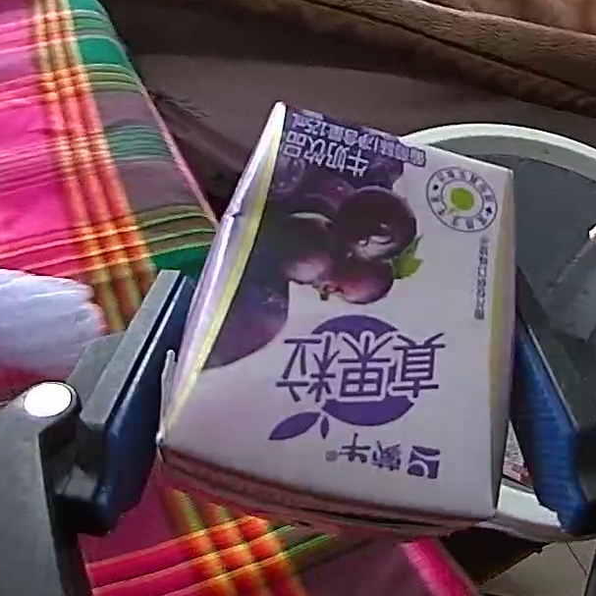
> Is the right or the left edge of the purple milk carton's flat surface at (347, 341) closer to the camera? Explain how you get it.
Normal (right, down, forward): x=0.12, y=-0.41, z=-0.90
Result: left
